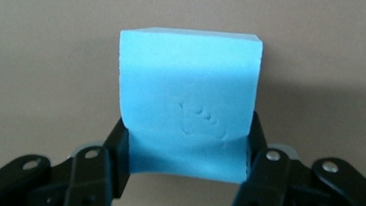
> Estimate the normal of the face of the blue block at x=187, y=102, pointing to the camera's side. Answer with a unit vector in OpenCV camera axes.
[-0.16, 0.34, -0.93]
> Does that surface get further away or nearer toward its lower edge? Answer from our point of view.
further away
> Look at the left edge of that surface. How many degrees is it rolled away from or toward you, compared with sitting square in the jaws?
away from me by 5 degrees
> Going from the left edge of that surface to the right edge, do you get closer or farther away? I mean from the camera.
closer
